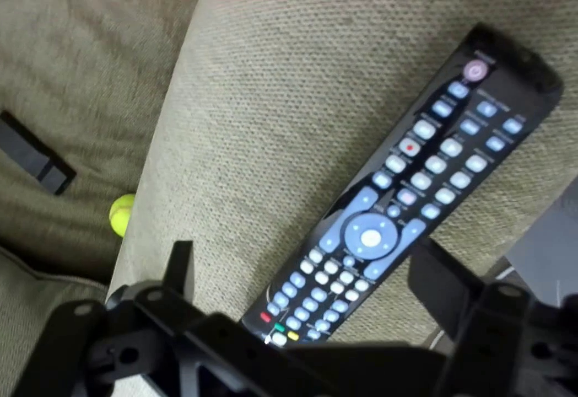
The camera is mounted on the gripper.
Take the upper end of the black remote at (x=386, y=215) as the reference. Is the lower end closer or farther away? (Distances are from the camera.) Farther away.
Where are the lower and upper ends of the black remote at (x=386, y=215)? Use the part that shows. (x=265, y=347) and (x=535, y=52)
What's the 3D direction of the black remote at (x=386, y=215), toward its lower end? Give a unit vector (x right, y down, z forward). (-0.58, 0.76, 0.30)
